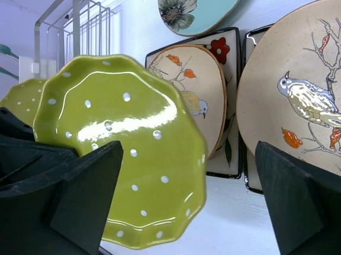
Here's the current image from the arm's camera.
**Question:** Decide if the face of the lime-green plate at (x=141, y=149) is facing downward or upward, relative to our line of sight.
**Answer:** Down.

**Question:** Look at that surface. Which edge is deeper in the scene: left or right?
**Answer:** Left.

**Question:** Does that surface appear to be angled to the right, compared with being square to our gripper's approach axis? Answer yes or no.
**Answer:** No.

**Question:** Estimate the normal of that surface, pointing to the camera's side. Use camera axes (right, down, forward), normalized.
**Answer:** (-0.41, 0.24, -0.88)

